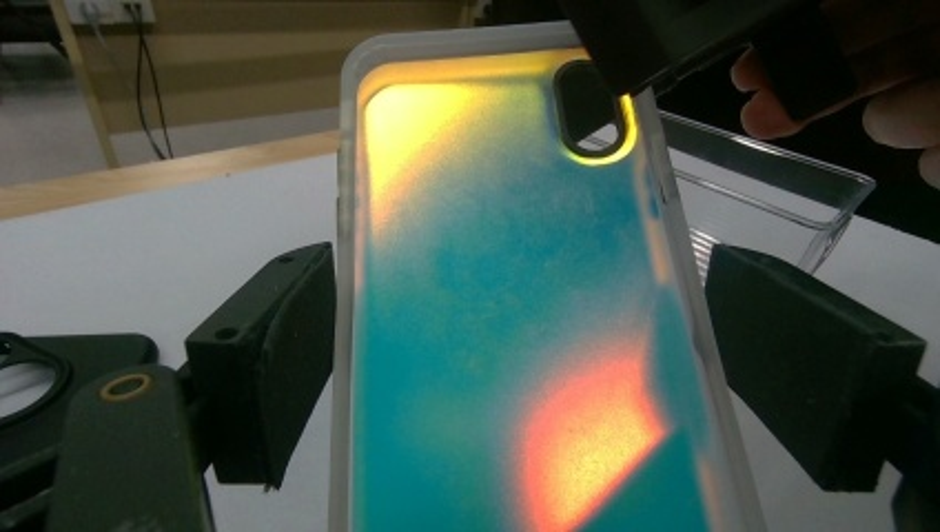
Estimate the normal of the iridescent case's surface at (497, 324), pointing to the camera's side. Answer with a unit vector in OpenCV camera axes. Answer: [-0.03, -0.35, -0.94]
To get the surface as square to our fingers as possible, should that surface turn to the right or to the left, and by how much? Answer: turn it 2 degrees to the right
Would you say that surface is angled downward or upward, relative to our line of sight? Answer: upward
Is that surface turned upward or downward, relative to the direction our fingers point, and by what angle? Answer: 38 degrees upward
